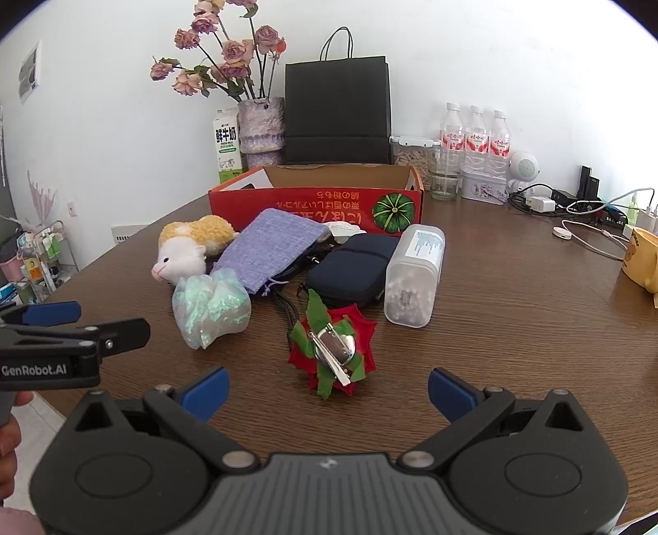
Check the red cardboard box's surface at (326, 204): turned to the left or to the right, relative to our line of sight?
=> Left.
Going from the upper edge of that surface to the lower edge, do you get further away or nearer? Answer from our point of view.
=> Further away.
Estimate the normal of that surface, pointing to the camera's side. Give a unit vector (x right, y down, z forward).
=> (-0.19, 0.51, -0.84)
